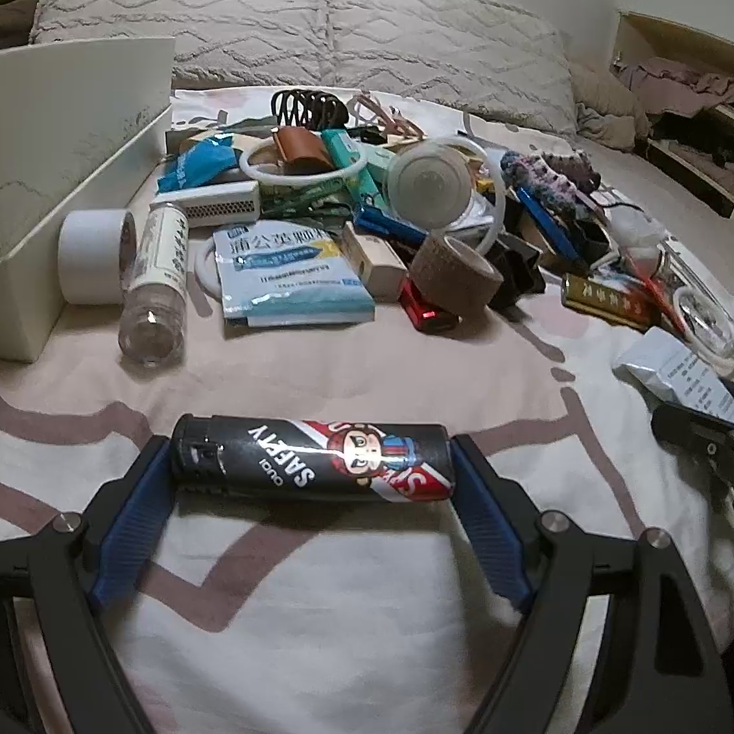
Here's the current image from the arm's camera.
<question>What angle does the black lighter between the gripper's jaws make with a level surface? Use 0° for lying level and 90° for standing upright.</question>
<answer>5 degrees.</answer>
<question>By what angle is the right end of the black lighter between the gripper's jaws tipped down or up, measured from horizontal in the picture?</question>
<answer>3 degrees down.</answer>
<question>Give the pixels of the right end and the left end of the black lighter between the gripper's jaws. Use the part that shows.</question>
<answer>column 456, row 463 and column 169, row 450</answer>
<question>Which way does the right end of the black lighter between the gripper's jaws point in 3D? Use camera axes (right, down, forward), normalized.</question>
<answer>x=0.99, y=0.04, z=0.13</answer>
